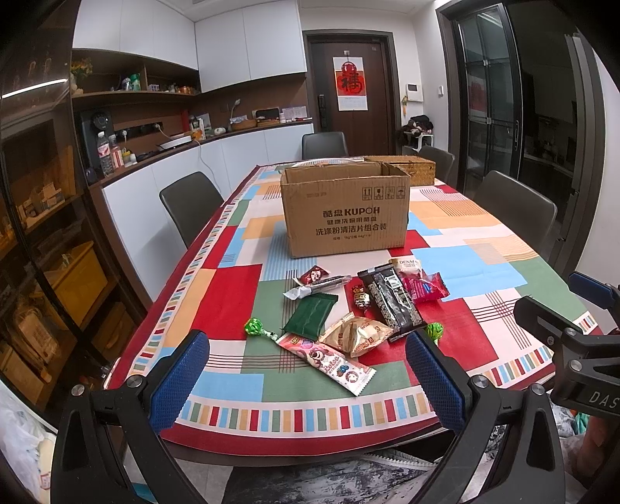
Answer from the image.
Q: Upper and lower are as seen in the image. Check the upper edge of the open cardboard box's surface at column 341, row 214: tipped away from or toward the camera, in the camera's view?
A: Toward.
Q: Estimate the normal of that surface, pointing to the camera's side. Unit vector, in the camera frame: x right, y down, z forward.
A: [0.04, 0.54, -0.84]
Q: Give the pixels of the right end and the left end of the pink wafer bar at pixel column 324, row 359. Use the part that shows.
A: column 369, row 383 and column 280, row 333
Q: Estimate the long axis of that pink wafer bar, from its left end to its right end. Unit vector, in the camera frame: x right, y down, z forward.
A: [0.78, 0.26, -0.57]
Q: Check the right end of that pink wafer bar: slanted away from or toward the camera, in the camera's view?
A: Toward.
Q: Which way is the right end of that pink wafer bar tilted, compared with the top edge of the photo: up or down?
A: Down.
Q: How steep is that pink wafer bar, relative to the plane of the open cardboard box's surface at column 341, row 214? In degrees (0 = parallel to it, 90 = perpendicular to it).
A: 41 degrees.
